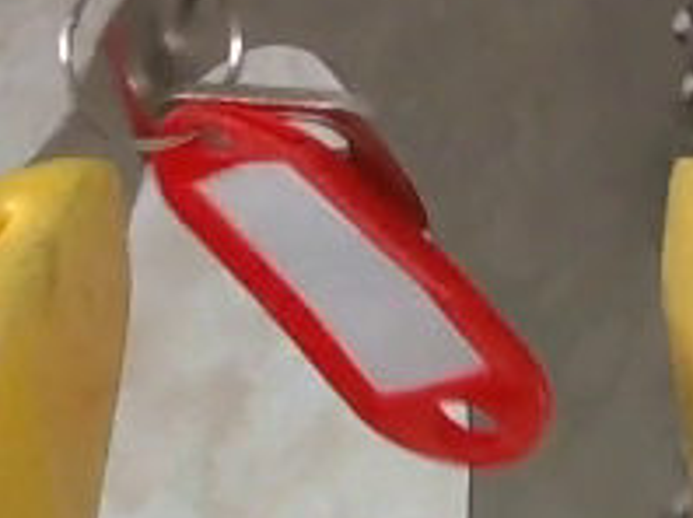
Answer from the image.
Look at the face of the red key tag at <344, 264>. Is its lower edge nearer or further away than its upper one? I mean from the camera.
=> further away
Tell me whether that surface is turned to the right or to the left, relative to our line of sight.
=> left
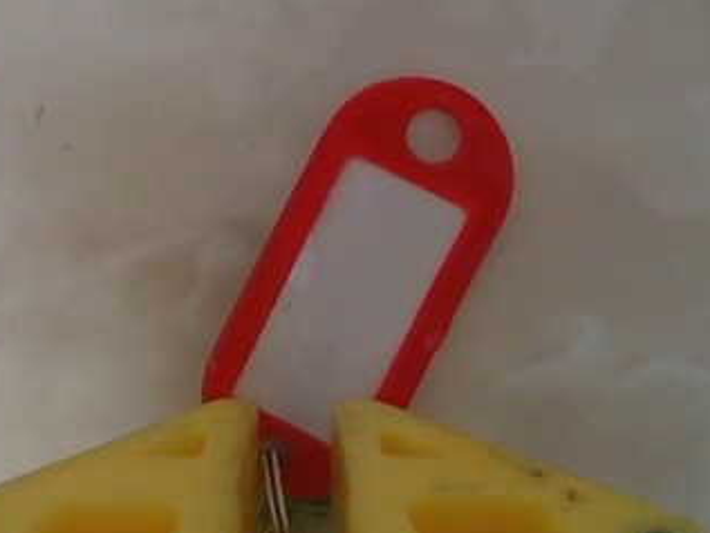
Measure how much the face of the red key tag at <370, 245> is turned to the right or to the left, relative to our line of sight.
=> 2° right
